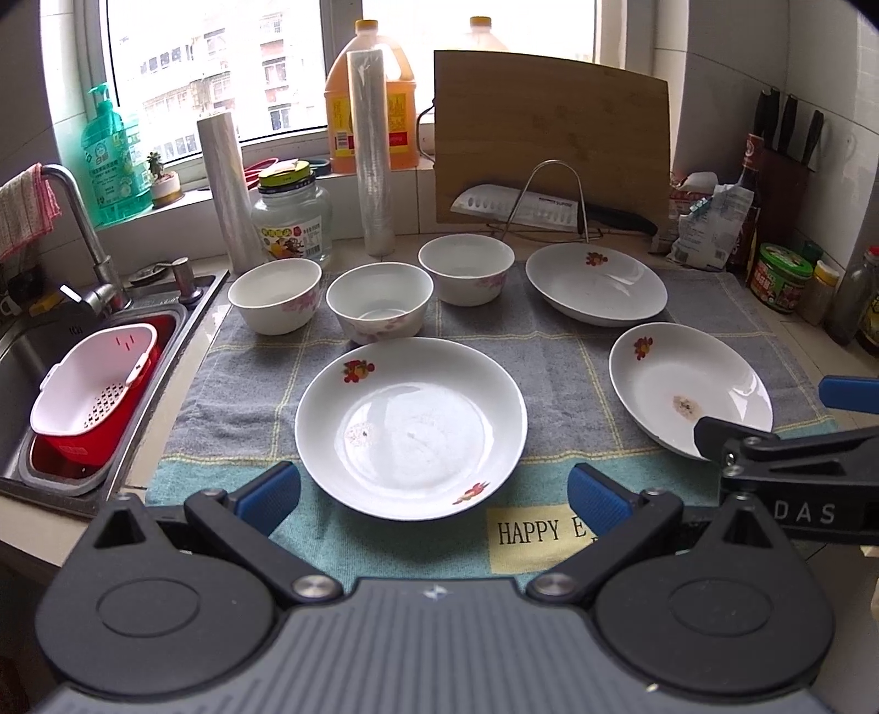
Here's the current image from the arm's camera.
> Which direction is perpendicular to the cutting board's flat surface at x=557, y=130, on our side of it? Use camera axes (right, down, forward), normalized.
x=0.04, y=0.39, z=-0.92
